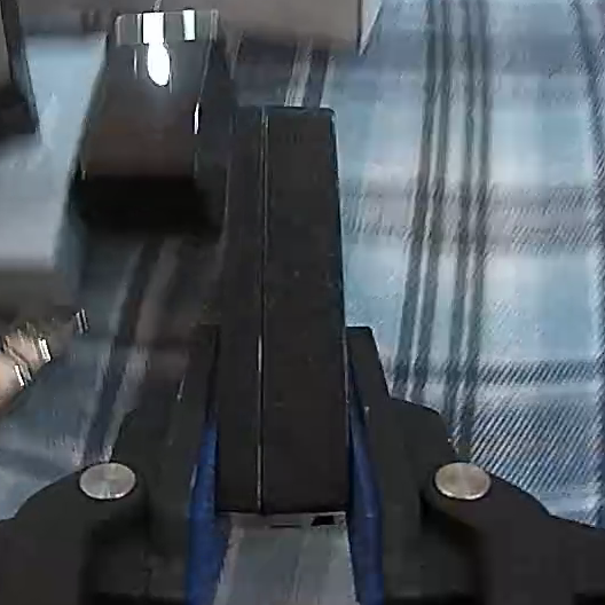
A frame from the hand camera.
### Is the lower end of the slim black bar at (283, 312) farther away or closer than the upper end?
closer

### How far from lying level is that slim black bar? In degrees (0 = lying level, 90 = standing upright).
3°

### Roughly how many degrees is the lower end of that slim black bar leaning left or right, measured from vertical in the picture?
2° left

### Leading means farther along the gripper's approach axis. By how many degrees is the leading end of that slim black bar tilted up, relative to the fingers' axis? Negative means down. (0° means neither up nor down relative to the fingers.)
43

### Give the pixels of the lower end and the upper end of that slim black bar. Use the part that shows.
(274, 516) and (290, 107)

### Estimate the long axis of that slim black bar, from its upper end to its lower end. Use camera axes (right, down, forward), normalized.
(-0.02, 0.94, -0.35)

